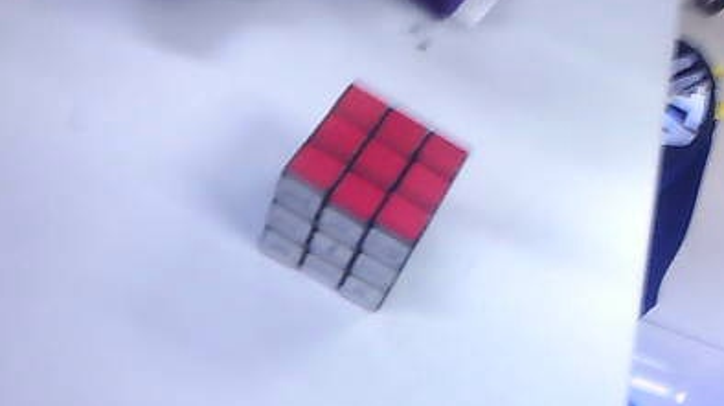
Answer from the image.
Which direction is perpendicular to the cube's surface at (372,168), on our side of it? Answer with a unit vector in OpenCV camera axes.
[0.19, -0.48, -0.86]
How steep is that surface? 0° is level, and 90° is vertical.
3°
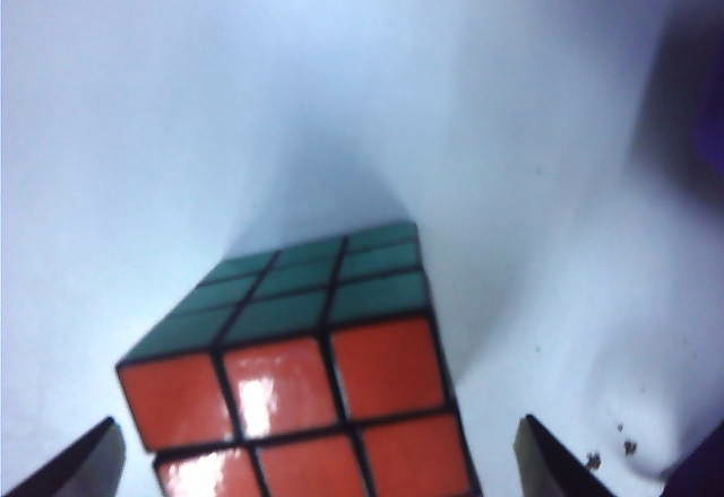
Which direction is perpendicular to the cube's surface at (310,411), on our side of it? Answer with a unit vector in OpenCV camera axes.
[-0.05, 0.30, -0.95]
